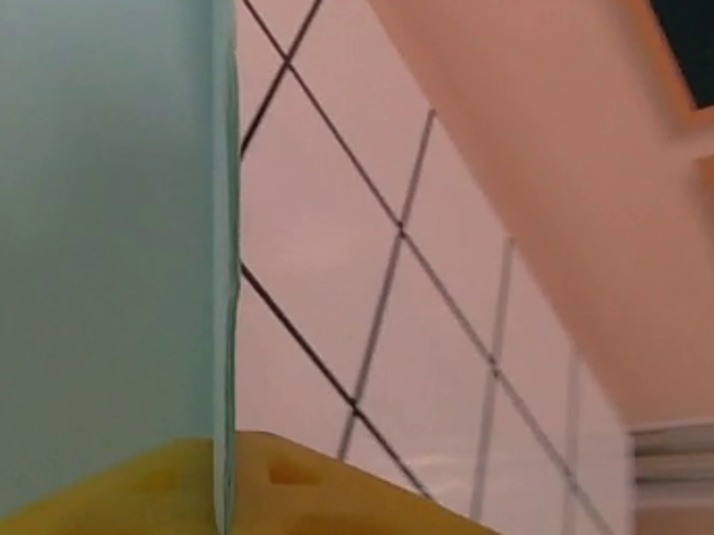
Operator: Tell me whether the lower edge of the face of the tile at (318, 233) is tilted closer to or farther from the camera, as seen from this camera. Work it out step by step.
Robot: Normal (right, down, forward): x=0.85, y=-0.21, z=-0.49
Result: closer to the camera
